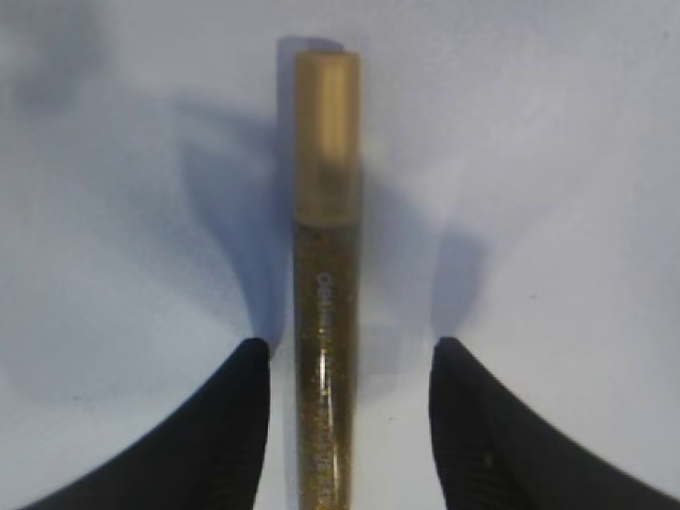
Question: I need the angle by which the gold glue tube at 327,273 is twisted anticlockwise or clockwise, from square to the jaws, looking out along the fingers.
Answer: 0 deg.

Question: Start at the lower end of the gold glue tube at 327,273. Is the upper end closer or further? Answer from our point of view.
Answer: Closer.

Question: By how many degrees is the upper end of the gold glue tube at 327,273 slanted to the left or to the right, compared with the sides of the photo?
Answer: 0 deg.

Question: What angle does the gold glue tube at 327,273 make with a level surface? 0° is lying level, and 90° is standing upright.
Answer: 5 deg.

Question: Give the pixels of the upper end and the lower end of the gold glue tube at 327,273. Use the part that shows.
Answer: 327,51 and 326,509

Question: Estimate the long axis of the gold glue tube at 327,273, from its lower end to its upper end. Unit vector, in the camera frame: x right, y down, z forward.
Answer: [0.01, -0.94, -0.35]

